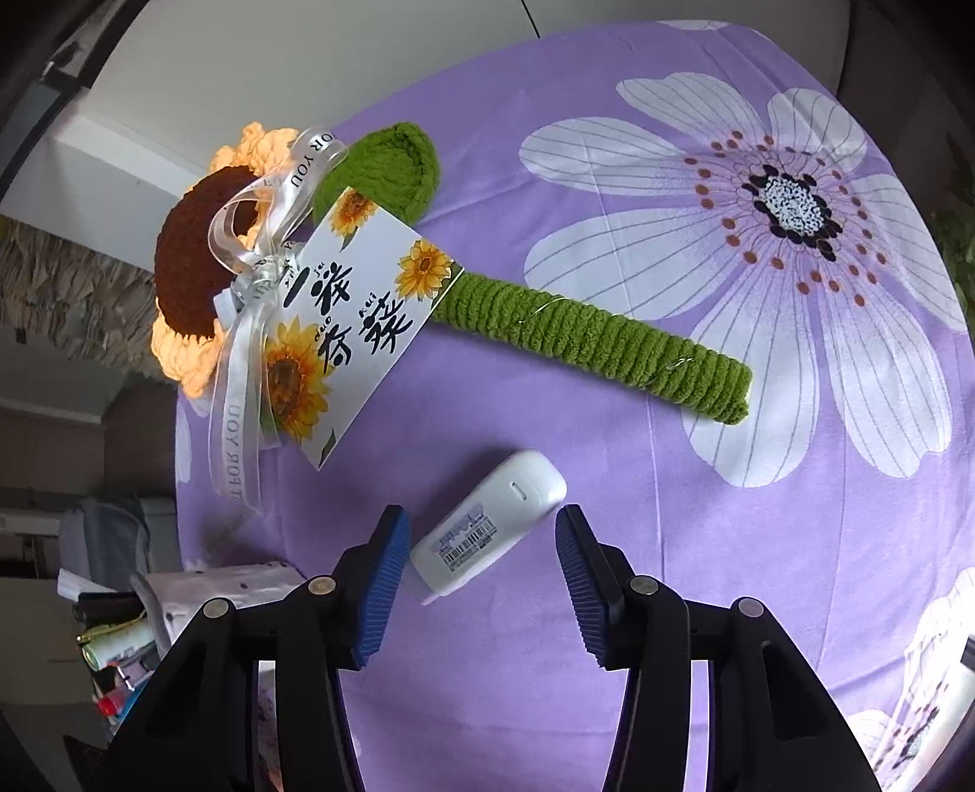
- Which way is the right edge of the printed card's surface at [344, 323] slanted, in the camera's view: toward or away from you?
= toward
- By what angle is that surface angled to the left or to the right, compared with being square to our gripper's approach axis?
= left by 21 degrees
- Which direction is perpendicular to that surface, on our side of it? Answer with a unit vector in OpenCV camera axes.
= x=-0.34, y=-0.03, z=-0.94
